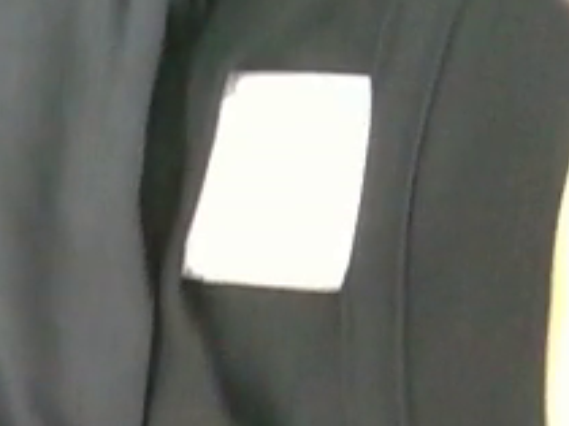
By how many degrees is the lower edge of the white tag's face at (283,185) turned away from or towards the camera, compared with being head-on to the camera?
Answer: 2 degrees towards
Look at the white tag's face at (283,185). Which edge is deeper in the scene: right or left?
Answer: left
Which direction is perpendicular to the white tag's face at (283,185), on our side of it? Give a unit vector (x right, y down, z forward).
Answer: x=-0.24, y=-0.01, z=-0.97
